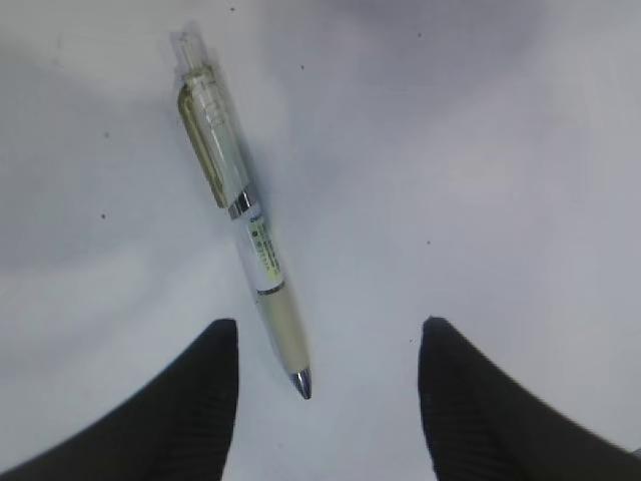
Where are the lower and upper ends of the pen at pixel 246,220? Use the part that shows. 310,397 and 178,34
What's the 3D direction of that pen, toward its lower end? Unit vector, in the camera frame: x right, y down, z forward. x=0.28, y=0.89, z=0.36
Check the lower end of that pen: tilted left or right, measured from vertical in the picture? right
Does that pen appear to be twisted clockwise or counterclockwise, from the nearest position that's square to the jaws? counterclockwise
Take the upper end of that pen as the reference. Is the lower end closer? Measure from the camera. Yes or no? no
